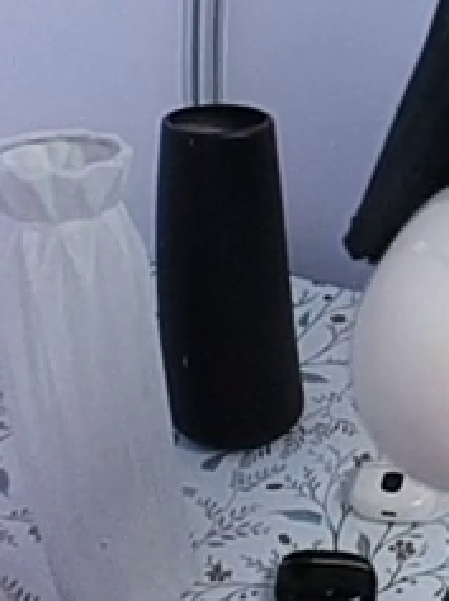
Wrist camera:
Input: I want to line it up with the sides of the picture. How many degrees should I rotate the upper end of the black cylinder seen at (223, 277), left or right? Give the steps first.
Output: Ends: upper (216, 105); lower (242, 448)
Result: turn it right by 4°
